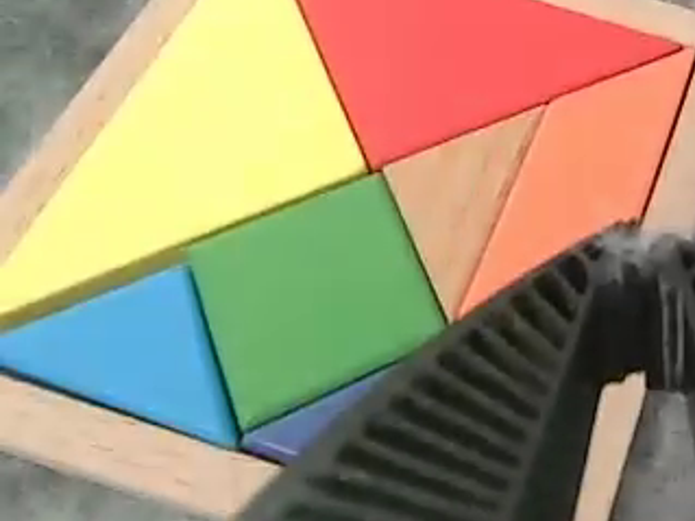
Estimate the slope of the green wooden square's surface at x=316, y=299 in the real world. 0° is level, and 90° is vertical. 2°.
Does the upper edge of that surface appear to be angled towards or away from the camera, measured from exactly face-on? Away from the camera.
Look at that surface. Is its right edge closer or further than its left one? Closer.
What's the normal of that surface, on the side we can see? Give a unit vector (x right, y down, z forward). [-0.19, -0.33, -0.92]
